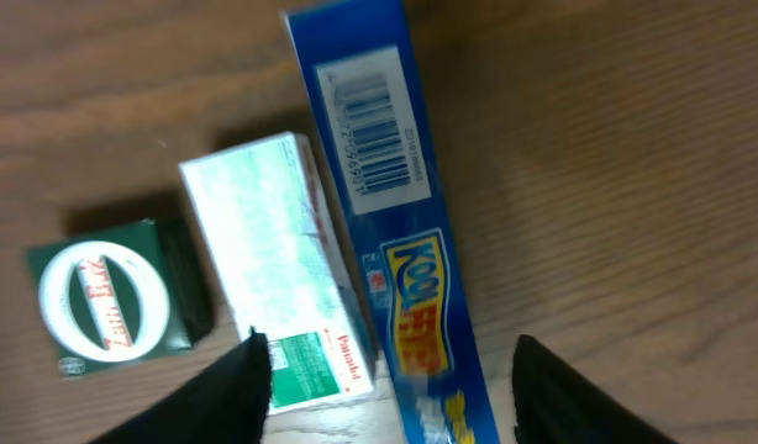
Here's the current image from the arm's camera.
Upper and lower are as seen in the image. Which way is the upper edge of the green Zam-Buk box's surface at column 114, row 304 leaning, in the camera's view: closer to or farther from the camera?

closer

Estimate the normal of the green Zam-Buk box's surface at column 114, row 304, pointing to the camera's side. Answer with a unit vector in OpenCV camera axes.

[-0.04, 0.15, -0.99]

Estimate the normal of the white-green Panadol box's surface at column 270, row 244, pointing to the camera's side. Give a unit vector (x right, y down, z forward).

[-0.10, 0.14, -0.99]

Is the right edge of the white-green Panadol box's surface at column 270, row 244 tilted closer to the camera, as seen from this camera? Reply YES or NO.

YES

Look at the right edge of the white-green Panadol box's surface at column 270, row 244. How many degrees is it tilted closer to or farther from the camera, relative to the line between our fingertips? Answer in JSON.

{"direction": "closer", "degrees": 4}

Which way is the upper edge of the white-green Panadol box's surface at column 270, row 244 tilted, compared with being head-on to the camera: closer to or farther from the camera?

closer

